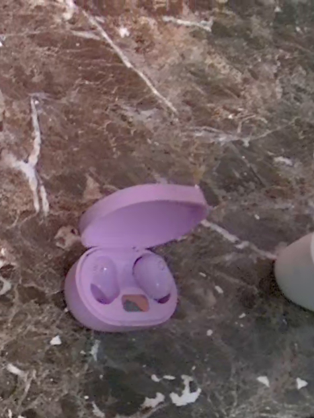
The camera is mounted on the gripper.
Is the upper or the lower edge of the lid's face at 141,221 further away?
Lower.
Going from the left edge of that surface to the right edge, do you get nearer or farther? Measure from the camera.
Farther.
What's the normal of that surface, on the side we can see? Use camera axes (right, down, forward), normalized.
(0.30, 0.84, -0.45)
